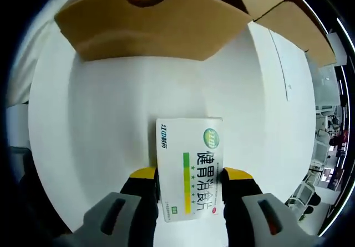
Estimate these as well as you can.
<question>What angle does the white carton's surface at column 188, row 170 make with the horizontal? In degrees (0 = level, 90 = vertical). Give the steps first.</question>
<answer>Normal (right, down, forward): (0.08, -0.14, -0.99)
Up: (0.23, 0.05, -0.97)
Result: 14°</answer>
